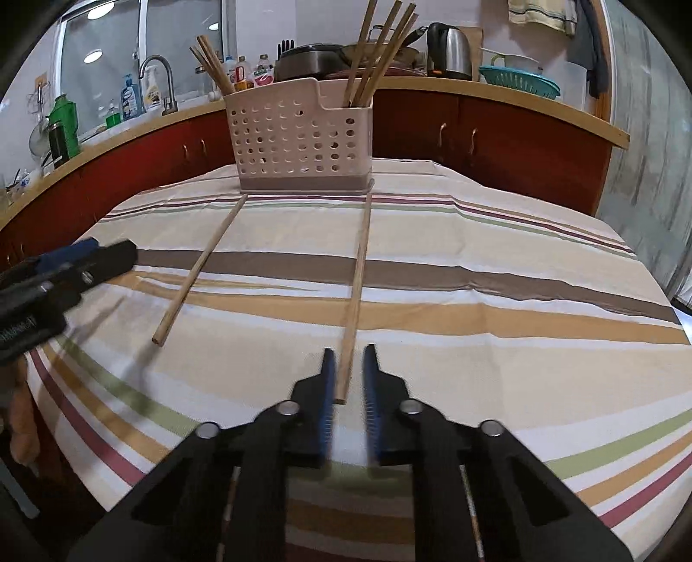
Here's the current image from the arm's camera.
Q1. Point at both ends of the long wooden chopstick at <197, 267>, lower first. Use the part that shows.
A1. <156, 344> and <247, 194>

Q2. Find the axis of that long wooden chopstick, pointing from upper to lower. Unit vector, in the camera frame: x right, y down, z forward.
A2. [0.04, 0.63, -0.77]

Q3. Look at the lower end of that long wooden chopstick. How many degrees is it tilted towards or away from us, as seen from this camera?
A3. 51 deg towards us

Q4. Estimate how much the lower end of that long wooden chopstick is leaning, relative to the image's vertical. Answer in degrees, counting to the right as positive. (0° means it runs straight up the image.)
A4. -31

